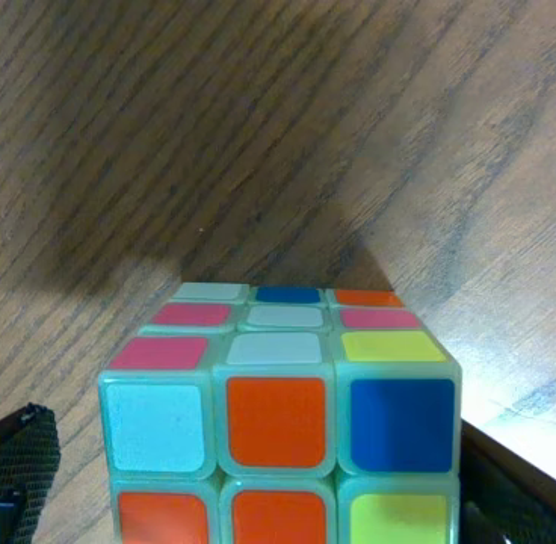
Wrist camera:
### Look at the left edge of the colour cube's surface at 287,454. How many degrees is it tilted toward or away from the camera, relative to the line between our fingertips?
away by 4°

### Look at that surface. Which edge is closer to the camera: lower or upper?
upper

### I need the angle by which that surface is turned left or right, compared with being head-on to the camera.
right by 1°

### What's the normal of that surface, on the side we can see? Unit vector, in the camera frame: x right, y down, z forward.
(0.00, 0.18, -0.98)

